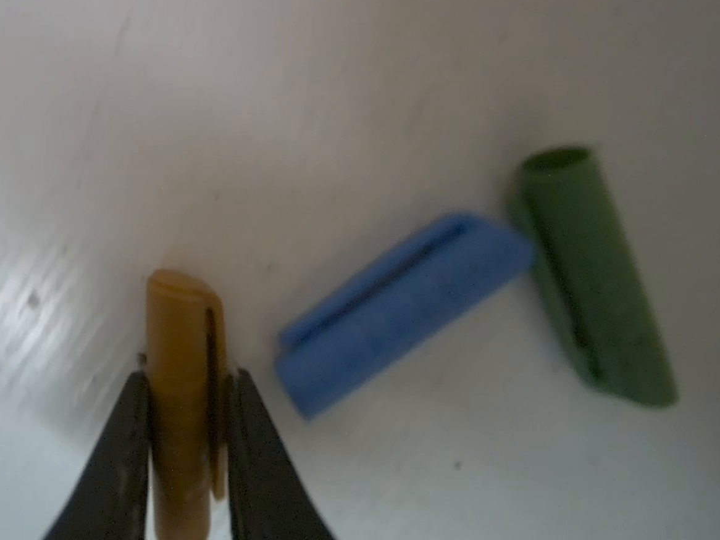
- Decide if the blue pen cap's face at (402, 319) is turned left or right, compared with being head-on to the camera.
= Right
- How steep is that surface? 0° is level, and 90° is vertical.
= 10 degrees
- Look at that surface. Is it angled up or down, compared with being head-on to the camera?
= Down
